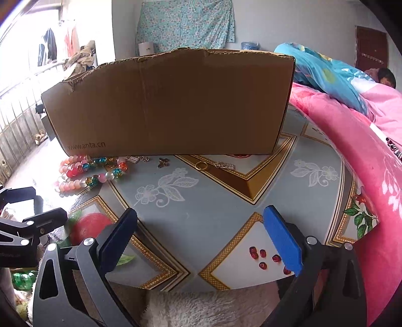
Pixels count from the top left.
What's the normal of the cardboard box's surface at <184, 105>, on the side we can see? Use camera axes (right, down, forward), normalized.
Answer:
(-0.01, 0.69, -0.72)
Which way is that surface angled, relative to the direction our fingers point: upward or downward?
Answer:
down
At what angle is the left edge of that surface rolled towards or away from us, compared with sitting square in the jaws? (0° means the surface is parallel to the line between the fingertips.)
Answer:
away by 1°
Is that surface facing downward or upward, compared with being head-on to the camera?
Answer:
down
